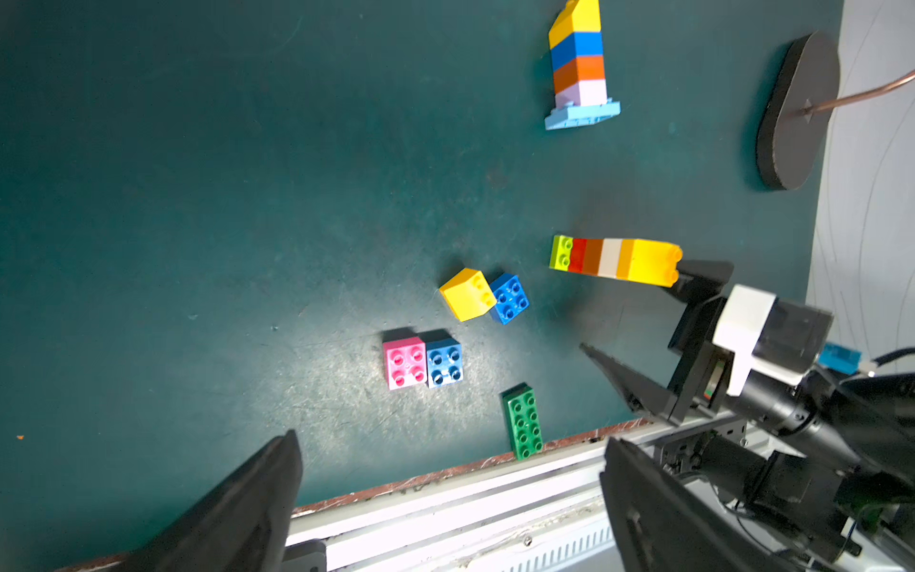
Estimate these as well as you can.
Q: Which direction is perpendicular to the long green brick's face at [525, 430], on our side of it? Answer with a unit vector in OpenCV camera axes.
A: (0.38, 0.13, -0.92)
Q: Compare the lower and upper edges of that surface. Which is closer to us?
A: the upper edge
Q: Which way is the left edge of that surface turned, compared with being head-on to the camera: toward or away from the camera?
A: toward the camera
